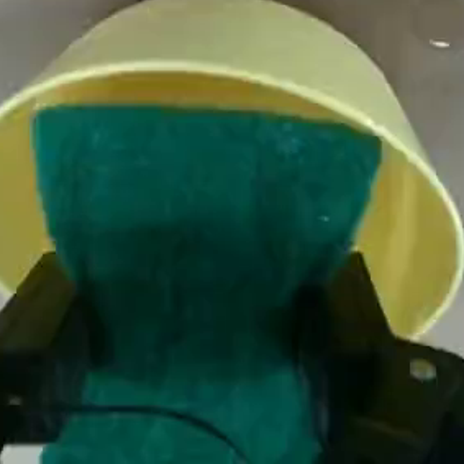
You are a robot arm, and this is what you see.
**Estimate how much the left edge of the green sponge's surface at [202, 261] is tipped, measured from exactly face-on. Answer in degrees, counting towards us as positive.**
-3

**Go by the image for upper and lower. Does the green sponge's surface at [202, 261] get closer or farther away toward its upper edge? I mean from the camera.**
closer

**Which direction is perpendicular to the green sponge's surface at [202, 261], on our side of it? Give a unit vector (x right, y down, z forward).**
[0.00, 0.46, -0.89]

